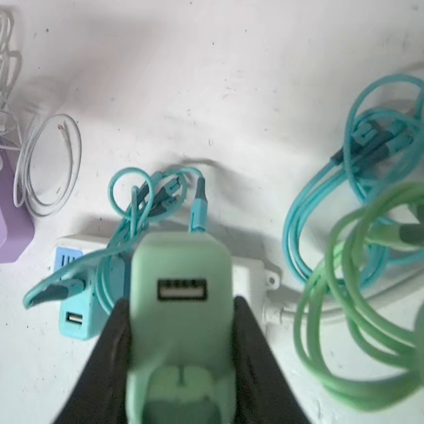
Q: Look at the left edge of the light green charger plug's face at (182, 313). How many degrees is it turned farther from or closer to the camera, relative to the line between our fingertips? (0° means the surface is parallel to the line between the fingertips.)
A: 0 degrees
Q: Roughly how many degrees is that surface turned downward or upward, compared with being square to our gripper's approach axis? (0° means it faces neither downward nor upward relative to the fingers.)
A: up by 45 degrees
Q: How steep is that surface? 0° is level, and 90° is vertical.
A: 31 degrees
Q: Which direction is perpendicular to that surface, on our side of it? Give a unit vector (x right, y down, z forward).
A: x=0.09, y=-0.07, z=-0.99
